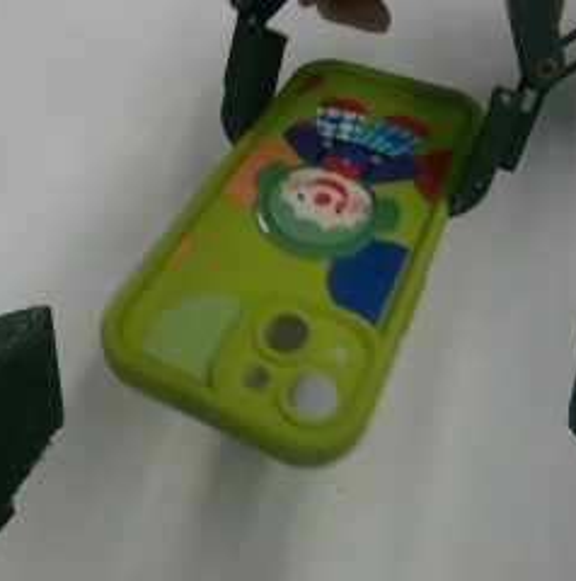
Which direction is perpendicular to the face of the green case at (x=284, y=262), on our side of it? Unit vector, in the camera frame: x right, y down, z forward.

[0.04, -0.56, -0.82]

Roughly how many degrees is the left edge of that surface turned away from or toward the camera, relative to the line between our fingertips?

Toward by 1 degree

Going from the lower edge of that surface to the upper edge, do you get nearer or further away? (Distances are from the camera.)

Further away

